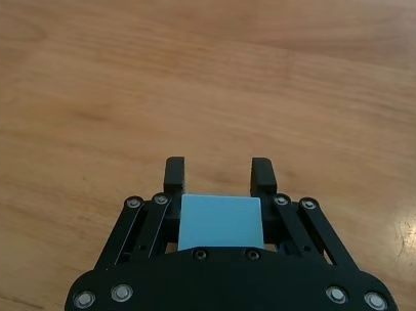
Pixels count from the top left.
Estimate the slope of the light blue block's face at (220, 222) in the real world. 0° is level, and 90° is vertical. 9 deg.
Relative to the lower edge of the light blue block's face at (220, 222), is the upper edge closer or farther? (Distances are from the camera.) Farther.
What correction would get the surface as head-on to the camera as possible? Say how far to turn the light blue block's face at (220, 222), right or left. Turn it left by 2 deg.
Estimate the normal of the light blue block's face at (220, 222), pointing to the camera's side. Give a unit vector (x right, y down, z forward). x=0.01, y=-0.71, z=-0.70
